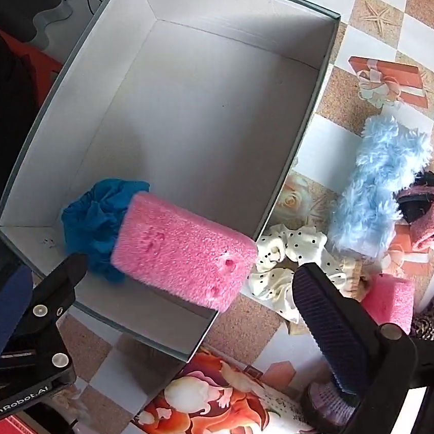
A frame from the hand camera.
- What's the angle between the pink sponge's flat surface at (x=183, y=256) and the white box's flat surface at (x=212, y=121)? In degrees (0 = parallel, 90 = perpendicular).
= 10 deg
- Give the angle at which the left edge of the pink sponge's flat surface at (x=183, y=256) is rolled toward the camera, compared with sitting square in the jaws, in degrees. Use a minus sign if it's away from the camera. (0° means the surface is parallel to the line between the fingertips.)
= -8
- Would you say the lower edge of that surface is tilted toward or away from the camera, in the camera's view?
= Away from the camera
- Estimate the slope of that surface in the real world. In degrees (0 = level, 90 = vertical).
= 10 deg
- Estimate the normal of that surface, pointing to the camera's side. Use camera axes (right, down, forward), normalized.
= [0.04, 0.09, -1.00]
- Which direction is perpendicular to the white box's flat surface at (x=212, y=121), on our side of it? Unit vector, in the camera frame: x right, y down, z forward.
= [-0.11, -0.02, -0.99]
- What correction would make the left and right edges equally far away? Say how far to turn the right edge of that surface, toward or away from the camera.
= Turn it away from the camera by 8 deg
